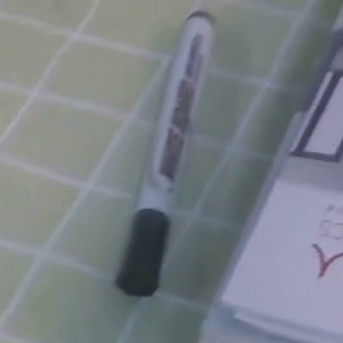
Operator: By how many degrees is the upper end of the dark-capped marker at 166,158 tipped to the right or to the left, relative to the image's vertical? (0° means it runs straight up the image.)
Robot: To the right by 13 deg
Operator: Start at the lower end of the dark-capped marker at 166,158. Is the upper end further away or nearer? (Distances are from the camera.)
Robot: Further away
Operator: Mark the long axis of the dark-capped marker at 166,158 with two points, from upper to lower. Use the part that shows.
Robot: 200,11 and 134,296
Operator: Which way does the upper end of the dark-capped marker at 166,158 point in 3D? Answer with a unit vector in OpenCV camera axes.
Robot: (0.17, -0.72, 0.67)
